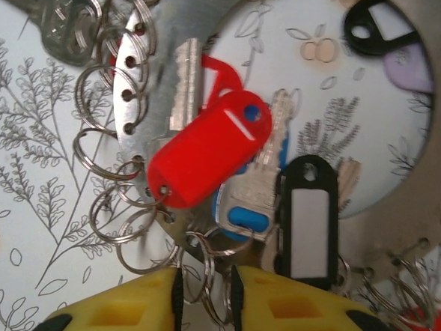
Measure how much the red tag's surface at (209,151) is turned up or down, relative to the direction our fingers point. Up by 27 deg.
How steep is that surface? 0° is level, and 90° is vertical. 4 deg.
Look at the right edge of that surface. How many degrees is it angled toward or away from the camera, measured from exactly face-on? Away by 5 deg.
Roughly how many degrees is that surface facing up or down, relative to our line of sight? Up by 5 deg.
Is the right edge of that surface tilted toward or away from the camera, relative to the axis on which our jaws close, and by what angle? Away by 4 deg.
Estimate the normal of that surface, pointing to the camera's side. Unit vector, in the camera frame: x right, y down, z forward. [0.12, -0.04, -0.99]
